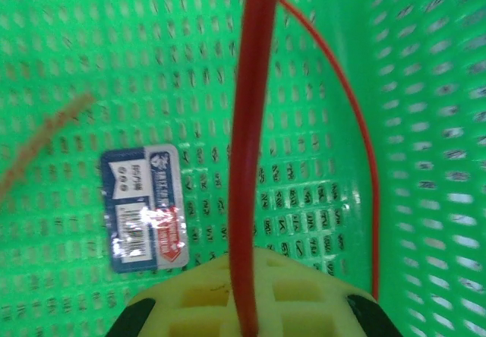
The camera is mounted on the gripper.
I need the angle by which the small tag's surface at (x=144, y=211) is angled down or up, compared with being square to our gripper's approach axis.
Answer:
up by 26°
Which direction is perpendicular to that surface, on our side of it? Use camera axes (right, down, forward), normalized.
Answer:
(0.03, 0.03, -1.00)
